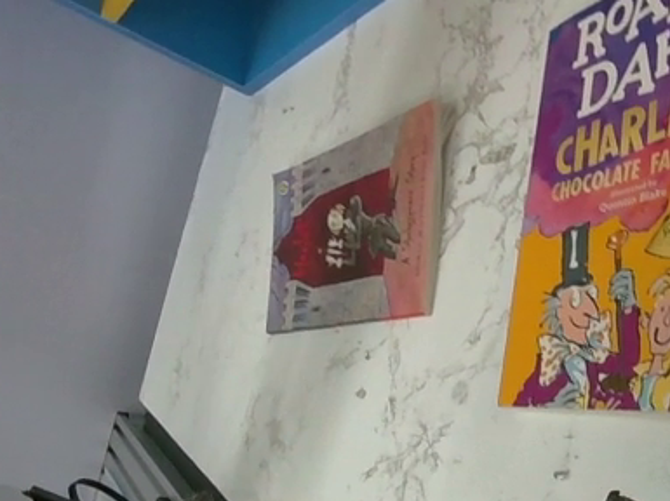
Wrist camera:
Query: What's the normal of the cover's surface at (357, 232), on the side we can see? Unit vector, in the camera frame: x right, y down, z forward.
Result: (-0.84, -0.18, -0.52)
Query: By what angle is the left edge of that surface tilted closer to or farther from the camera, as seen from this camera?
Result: Farther by 57°
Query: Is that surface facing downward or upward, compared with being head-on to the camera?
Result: Up
